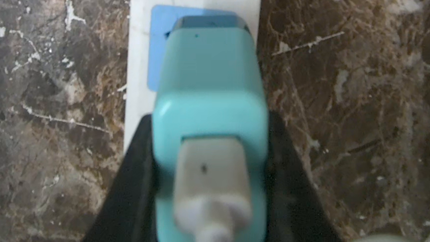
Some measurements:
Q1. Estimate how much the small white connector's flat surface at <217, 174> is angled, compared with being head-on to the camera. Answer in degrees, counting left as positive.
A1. 1

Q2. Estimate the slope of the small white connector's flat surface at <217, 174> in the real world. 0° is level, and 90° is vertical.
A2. 86 degrees

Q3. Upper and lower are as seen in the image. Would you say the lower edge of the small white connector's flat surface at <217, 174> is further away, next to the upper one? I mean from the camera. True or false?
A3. false

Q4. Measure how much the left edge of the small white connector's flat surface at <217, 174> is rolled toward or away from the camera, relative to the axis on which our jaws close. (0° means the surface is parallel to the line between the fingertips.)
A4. 1 degree away

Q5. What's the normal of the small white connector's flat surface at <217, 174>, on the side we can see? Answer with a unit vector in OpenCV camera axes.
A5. (-0.02, -0.78, -0.62)

